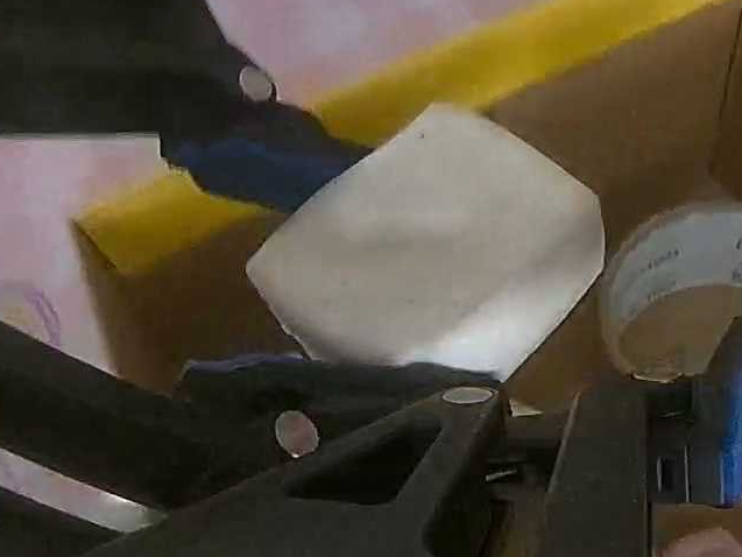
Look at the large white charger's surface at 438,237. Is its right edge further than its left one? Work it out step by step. Normal (right, down, forward): x=-0.24, y=-0.38, z=-0.89
Result: Nope.
